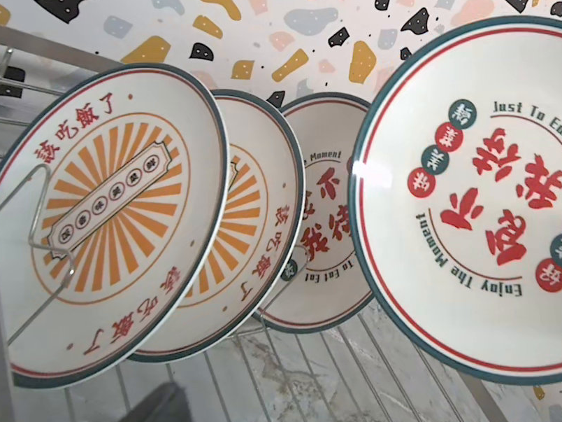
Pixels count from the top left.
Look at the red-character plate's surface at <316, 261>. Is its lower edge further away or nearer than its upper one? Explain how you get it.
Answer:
Normal (right, down, forward): (-0.41, -0.27, -0.87)
Result: Nearer
